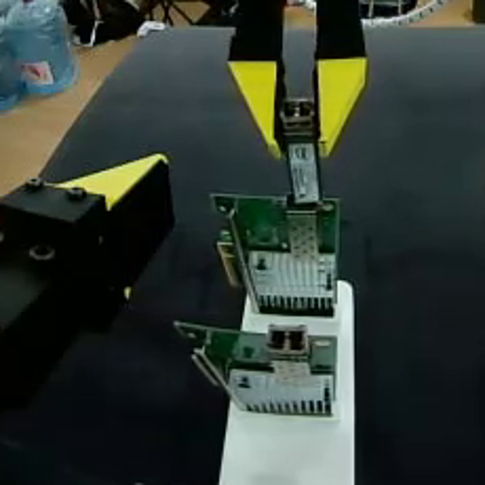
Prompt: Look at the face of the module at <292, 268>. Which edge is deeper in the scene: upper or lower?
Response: Lower.

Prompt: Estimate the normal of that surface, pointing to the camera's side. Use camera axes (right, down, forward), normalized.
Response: [-0.16, 0.79, -0.60]

